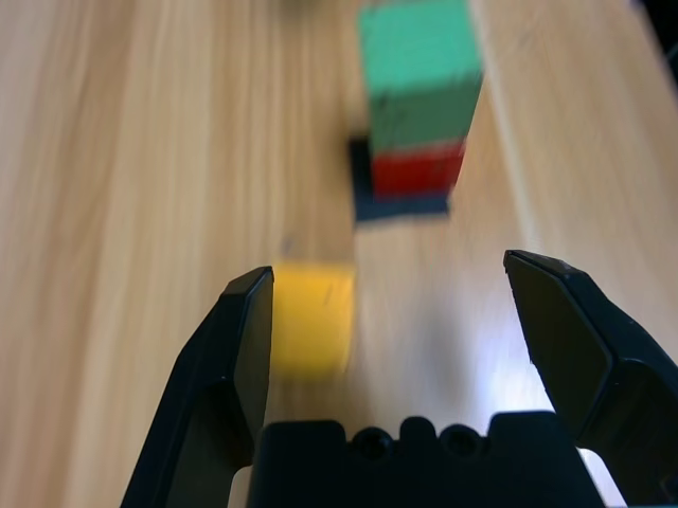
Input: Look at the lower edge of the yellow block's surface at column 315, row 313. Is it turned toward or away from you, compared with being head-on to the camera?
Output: toward
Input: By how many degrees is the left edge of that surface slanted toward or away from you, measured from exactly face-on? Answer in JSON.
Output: {"direction": "away", "degrees": 8}
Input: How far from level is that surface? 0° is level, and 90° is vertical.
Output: 1 degree
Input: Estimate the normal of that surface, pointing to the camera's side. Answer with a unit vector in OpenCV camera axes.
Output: [-0.08, -0.33, -0.94]
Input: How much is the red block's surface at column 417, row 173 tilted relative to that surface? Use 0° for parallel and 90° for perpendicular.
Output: 89 degrees
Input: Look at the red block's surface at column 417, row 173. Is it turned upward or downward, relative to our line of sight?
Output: down
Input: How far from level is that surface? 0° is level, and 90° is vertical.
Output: 88 degrees
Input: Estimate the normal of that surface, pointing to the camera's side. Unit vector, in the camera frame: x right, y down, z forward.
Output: [0.02, 0.94, -0.35]
